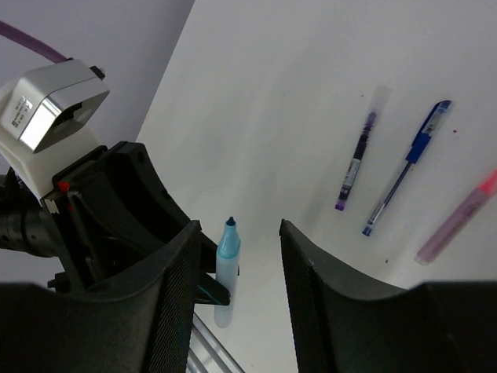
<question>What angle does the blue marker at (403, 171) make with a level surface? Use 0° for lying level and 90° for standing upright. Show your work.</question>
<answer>Ends: upper (446, 99); lower (364, 234)
Axis, lower to upper (right, down, forward): (0.45, -0.87, -0.18)
Up: (-0.62, -0.19, -0.76)
Result: 2°</answer>
